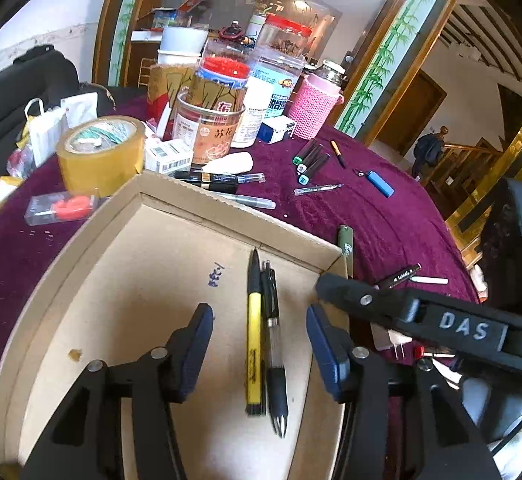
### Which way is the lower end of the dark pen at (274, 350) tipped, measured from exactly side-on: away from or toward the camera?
Toward the camera.

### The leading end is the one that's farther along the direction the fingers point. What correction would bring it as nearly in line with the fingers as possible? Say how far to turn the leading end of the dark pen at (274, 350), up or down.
Turn it 38 degrees down.

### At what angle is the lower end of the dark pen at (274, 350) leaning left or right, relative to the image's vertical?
4 degrees right.

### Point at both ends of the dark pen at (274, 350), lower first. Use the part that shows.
(280, 437) and (267, 261)

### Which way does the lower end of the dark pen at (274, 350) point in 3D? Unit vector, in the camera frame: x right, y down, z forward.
[0.05, 0.78, -0.62]

